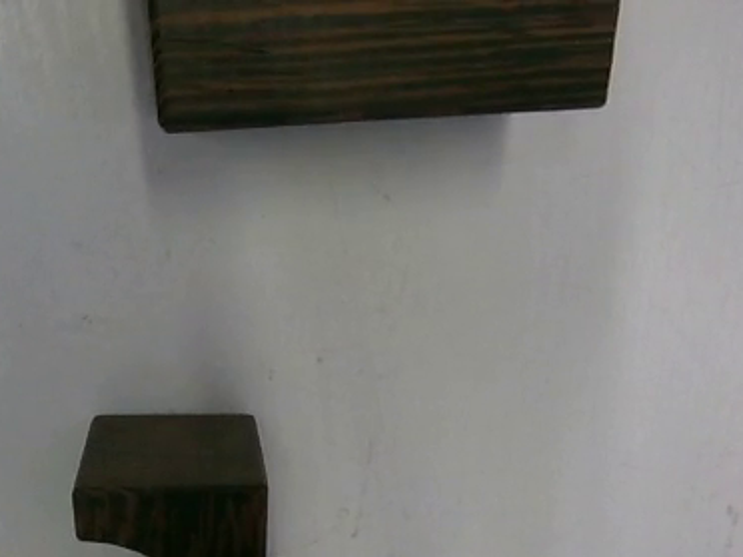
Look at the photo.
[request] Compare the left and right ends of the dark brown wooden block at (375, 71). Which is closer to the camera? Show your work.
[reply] Ends: right (610, 69); left (154, 75)
Axis, left to right (right, down, forward): x=0.96, y=-0.03, z=0.26
Result: Left.
